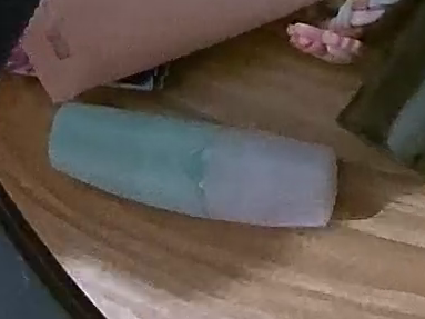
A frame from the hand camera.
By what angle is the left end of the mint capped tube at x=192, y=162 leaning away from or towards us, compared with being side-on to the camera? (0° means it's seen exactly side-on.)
away from us by 23°

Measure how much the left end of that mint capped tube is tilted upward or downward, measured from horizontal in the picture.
upward by 10°

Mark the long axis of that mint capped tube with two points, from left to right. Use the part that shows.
x=49, y=128 and x=337, y=180

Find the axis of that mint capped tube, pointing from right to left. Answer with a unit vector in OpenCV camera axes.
[-0.93, -0.13, 0.35]

